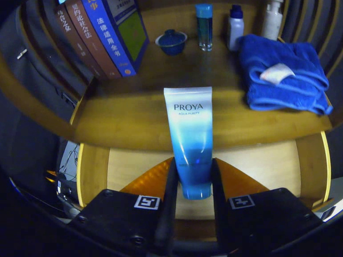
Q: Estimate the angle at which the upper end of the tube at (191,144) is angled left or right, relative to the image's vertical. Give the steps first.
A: Ends: upper (187,87); lower (197,200)
Result: 5 deg left
